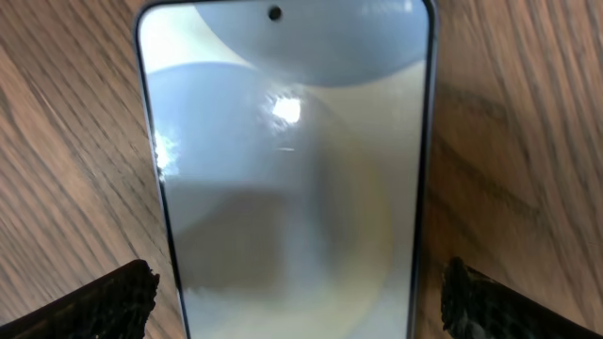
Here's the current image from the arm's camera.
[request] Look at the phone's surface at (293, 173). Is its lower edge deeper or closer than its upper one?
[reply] deeper
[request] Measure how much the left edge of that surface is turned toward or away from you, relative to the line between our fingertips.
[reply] 6 degrees away
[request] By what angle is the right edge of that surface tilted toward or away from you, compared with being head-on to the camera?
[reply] 8 degrees toward
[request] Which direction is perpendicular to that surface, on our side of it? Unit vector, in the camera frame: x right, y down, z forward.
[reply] (-0.10, 0.28, -0.95)
